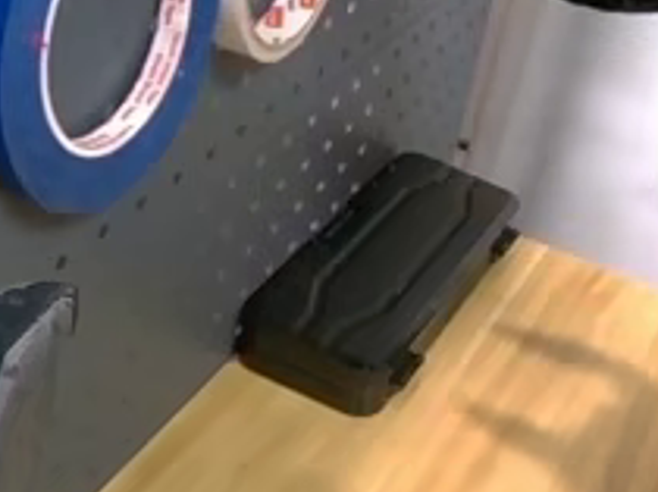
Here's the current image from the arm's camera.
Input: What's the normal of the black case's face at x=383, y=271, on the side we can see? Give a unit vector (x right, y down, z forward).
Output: [0.15, -0.81, -0.57]
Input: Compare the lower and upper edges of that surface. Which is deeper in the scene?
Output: upper
